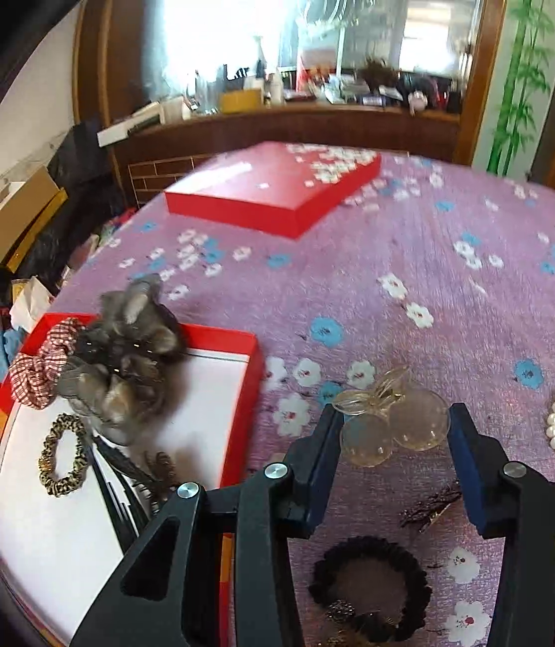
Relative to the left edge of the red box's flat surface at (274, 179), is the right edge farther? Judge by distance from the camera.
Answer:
No.
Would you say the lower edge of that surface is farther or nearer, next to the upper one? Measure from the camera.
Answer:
Nearer.
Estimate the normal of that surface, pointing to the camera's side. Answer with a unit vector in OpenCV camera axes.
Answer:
x=-0.16, y=-0.67, z=-0.72
